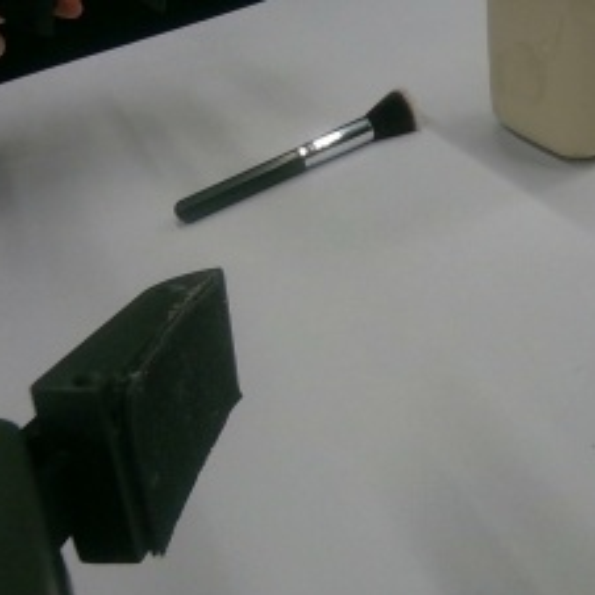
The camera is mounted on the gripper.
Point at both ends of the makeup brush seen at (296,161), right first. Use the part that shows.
(411,107) and (177,216)

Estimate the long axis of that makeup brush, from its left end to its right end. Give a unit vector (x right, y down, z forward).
x=0.85, y=-0.49, z=0.19

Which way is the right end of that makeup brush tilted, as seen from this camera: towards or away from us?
away from us

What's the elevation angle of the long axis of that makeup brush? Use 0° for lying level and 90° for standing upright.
0°

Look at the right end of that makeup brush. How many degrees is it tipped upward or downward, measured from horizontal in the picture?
upward by 25°

